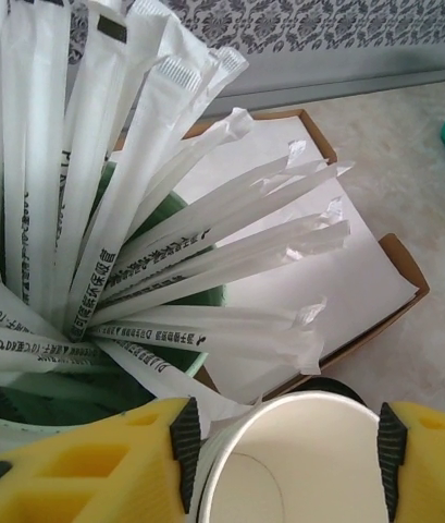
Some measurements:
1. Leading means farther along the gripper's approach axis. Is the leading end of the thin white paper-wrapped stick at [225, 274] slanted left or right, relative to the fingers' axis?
Left
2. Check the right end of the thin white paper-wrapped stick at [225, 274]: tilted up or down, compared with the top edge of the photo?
Up
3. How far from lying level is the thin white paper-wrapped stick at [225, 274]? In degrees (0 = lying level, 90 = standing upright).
61 degrees
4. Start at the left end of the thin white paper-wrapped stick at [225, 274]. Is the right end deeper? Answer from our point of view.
Nope
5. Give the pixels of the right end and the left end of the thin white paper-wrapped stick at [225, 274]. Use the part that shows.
[351, 233] and [88, 319]
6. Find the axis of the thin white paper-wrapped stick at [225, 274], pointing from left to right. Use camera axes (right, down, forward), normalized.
(0.72, -0.25, -0.65)
